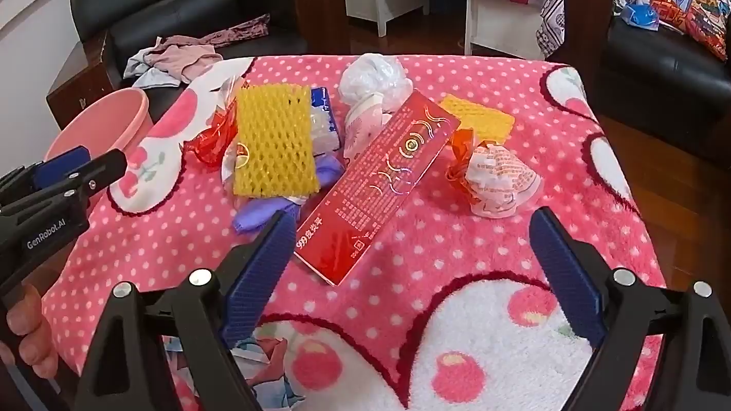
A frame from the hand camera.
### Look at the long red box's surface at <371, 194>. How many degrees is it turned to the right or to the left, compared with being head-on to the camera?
2° to the left

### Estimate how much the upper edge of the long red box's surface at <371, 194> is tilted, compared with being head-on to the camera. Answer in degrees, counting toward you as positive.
-10

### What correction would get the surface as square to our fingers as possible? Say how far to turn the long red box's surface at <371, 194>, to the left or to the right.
Turn it 7° to the left

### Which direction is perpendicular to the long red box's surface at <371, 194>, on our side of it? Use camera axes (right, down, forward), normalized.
[-0.05, -0.15, -0.99]

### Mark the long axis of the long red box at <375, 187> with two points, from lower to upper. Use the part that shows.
<311, 270> and <438, 104>

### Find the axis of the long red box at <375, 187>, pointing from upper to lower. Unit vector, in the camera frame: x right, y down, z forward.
[-0.60, 0.79, -0.09]

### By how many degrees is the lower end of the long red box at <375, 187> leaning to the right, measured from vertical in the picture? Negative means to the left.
-37

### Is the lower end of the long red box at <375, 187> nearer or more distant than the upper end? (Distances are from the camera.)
Nearer

